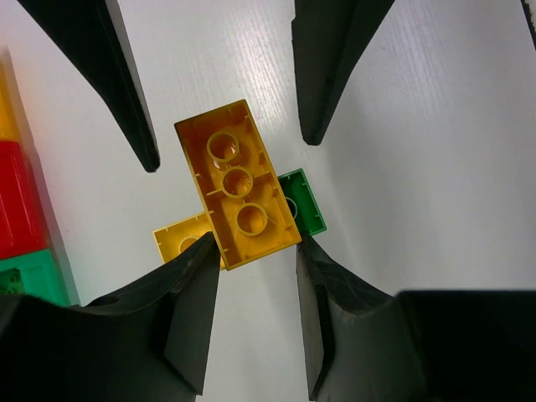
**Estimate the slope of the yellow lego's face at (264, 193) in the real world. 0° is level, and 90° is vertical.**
17 deg

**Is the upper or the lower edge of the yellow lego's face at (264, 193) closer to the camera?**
the lower edge

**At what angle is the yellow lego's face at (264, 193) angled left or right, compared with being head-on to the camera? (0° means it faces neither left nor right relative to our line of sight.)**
2 deg right

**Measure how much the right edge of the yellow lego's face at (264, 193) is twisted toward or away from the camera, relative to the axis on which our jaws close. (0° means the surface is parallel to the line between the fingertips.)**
4 deg away from the camera

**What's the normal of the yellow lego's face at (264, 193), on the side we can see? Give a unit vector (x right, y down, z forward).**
[0.05, -0.19, -0.98]

